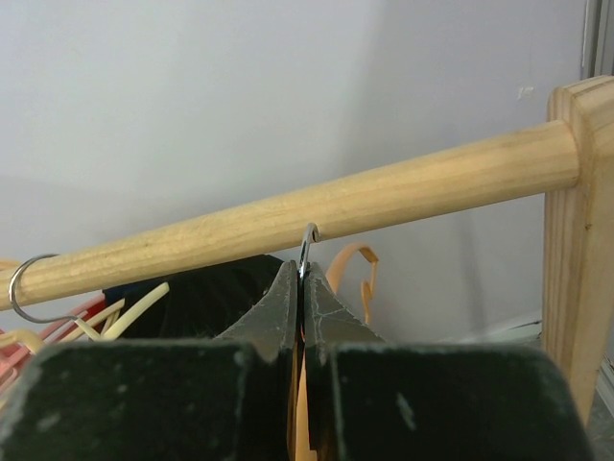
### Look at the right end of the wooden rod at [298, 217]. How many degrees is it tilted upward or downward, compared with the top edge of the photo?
14 degrees up

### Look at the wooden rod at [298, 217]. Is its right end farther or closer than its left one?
Closer

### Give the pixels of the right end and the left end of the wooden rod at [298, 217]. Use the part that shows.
[576, 149] and [14, 287]

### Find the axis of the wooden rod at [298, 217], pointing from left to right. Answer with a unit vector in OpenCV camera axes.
x=0.92, y=-0.21, z=-0.32

